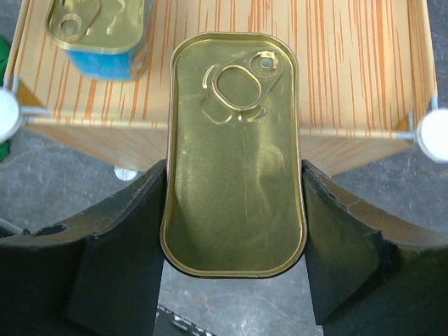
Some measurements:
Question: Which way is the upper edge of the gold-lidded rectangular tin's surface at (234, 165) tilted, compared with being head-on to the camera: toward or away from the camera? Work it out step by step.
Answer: Normal (right, down, forward): (-0.02, -0.24, -0.97)
Result: away

